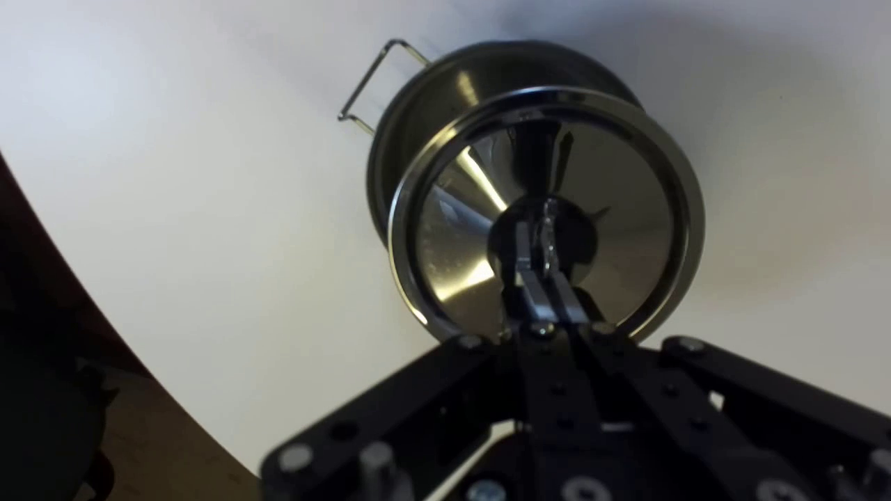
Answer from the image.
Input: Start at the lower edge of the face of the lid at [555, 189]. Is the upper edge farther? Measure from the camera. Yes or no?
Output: No
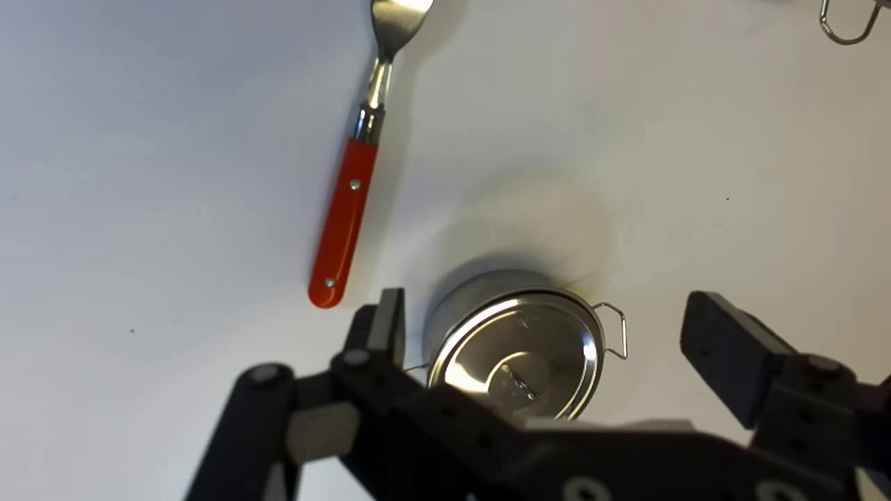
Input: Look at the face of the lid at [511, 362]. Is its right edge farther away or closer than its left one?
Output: Farther away
